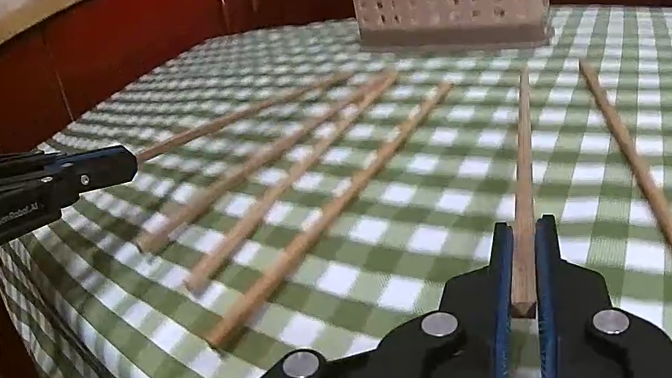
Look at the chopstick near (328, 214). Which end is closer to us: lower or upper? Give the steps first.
Ends: upper (451, 84); lower (214, 348)
Axis, lower to upper (right, down, forward): (0.56, -0.56, 0.61)
Result: Lower
